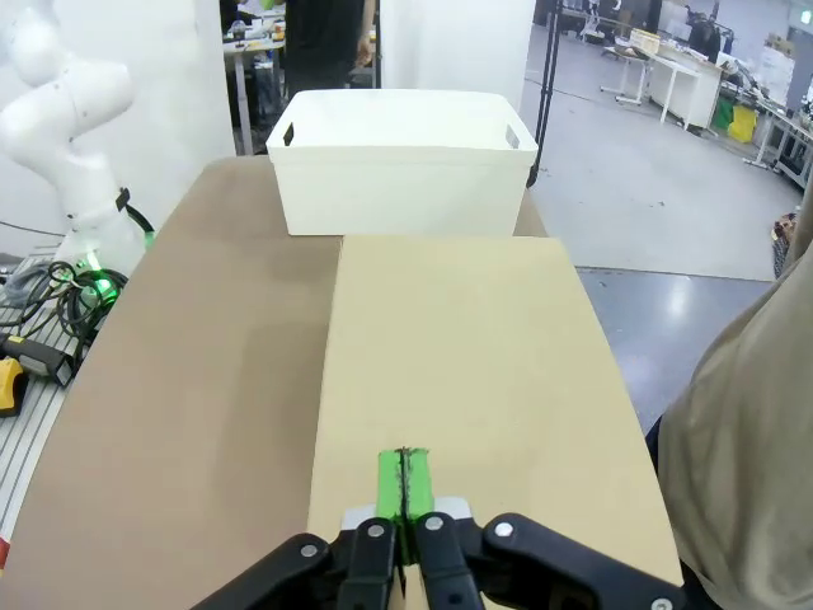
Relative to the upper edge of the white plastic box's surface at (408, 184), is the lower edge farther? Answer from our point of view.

yes

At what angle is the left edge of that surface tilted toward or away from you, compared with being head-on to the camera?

2 deg toward

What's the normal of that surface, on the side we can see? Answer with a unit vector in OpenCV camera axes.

[0.02, 0.74, -0.67]

